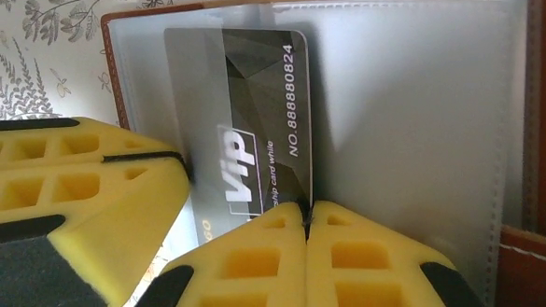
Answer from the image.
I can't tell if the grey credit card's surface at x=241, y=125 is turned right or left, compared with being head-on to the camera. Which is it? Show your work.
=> Normal (right, down, forward): x=-0.67, y=0.37, z=-0.64
Result: Left
